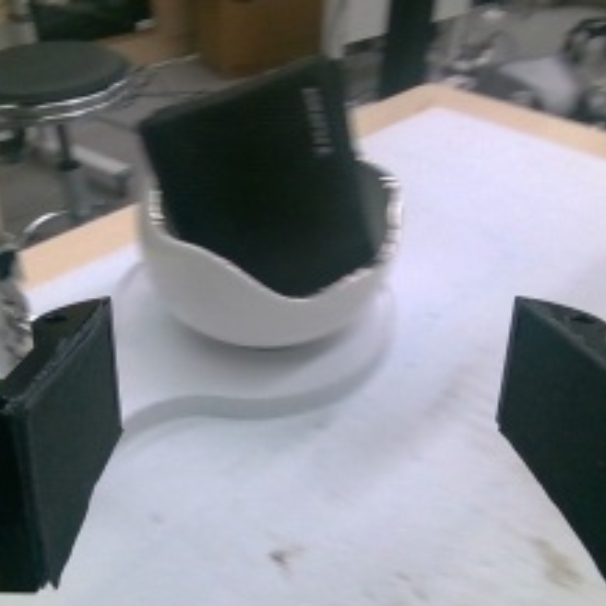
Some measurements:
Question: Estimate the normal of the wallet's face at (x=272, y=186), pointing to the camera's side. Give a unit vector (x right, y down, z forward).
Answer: (0.32, 0.36, -0.88)

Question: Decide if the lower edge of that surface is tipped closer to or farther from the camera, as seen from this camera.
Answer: Farther.

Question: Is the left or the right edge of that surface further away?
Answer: Right.

